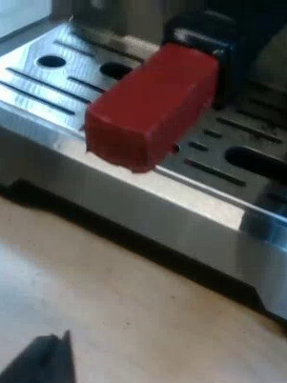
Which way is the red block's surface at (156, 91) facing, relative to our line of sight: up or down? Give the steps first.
Normal (right, down, forward): x=0.02, y=-0.77, z=-0.64
Result: Up.
